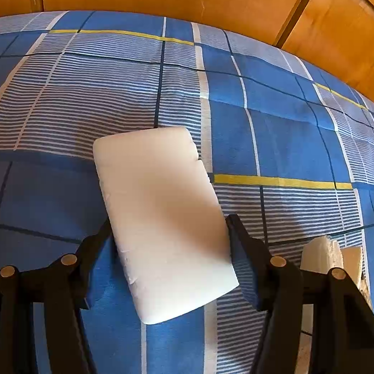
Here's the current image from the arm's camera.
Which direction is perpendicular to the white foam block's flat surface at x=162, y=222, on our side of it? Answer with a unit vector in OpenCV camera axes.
[0.19, -0.36, -0.91]
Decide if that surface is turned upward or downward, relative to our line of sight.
Upward
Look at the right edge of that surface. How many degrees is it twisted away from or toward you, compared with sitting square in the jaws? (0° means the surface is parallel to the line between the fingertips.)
7° away from me
